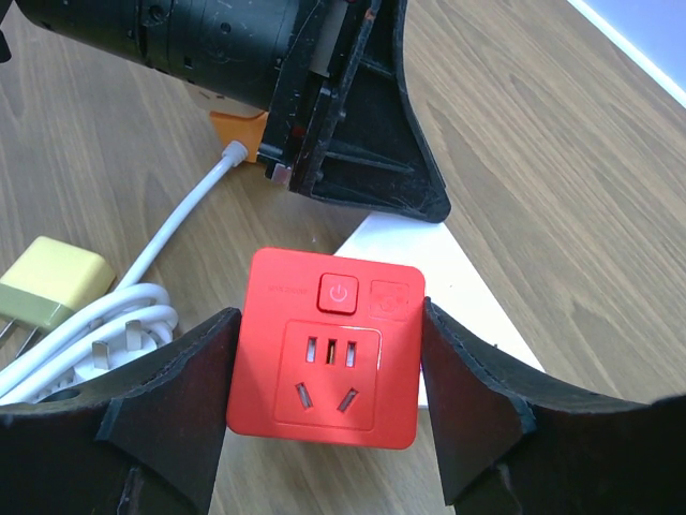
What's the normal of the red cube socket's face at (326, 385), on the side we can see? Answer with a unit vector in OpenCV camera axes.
(0.11, -0.25, -0.96)
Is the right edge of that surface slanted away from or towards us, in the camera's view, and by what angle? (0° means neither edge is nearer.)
away from us by 4 degrees
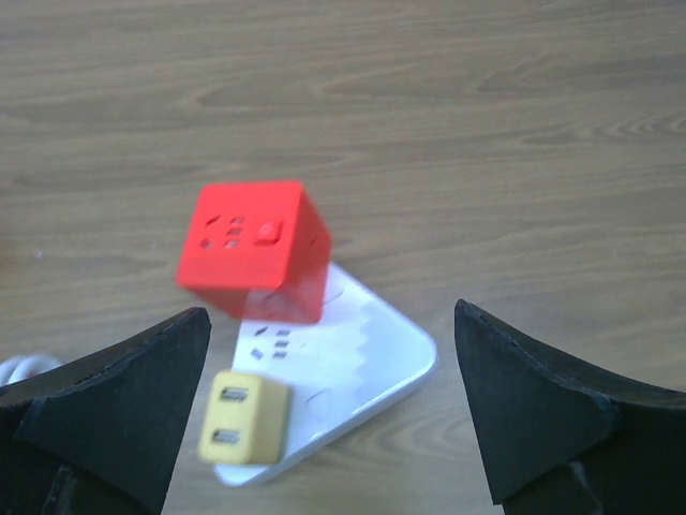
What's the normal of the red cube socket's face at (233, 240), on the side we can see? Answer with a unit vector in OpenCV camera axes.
(-0.23, -0.42, -0.88)
